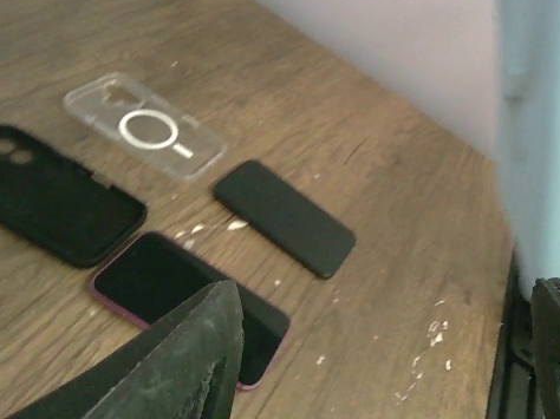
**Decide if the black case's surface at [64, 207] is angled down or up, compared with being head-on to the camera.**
up

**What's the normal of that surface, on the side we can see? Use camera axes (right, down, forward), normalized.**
x=0.31, y=-0.63, z=-0.71

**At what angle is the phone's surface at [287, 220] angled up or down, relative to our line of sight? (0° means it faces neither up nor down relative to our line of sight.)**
38° up

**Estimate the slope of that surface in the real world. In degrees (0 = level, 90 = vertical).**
2°

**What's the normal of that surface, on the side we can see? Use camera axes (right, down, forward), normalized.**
x=0.31, y=-0.59, z=-0.74

